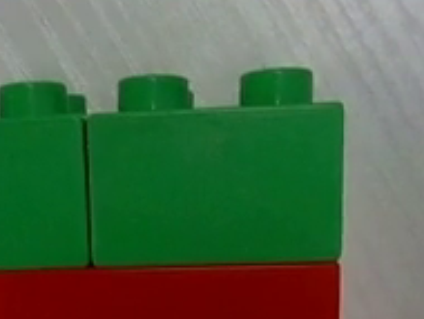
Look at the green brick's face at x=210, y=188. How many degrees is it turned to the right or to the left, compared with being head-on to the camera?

Left by 1°.

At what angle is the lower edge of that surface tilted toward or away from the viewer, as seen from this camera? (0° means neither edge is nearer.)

Toward by 1°.

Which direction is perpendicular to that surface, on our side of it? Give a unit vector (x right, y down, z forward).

x=-0.02, y=-0.04, z=-1.00

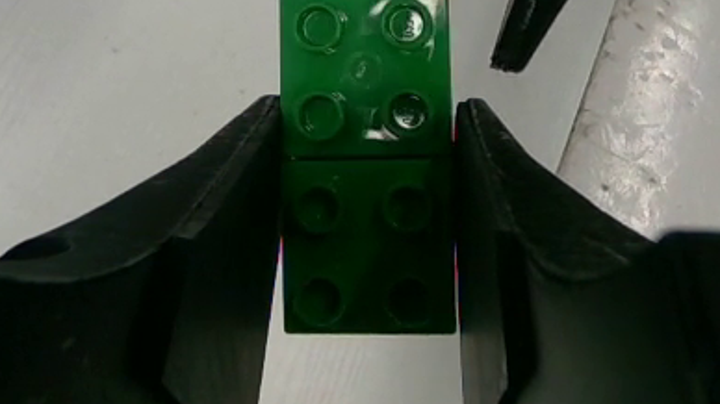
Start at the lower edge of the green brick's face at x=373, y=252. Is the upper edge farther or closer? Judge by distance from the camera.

Closer.

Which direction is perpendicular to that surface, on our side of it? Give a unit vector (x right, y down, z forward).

x=-0.12, y=0.13, z=-0.98

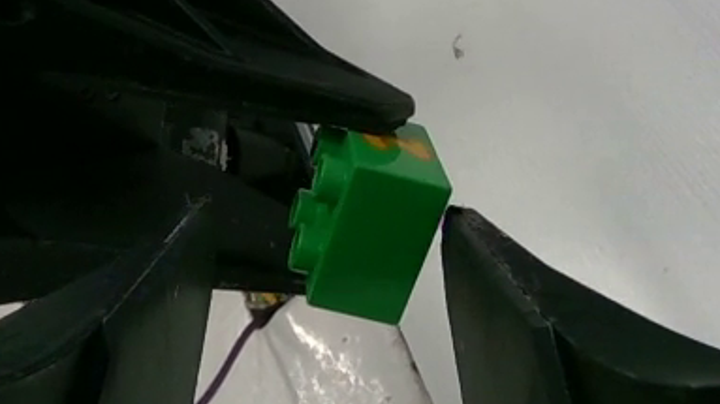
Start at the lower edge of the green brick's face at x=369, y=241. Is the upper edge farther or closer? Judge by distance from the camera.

Closer.

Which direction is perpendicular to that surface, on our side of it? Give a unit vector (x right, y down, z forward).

x=0.06, y=0.45, z=-0.89

